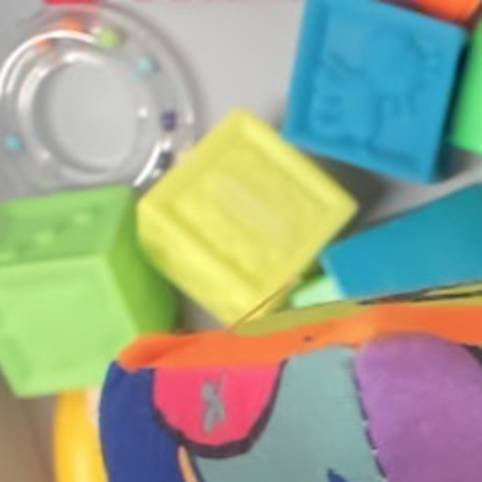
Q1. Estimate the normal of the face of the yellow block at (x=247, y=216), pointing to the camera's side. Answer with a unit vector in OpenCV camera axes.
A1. [0.04, -0.32, -0.95]

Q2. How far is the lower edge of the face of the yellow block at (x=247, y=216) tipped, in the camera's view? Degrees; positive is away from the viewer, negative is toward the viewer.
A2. -20

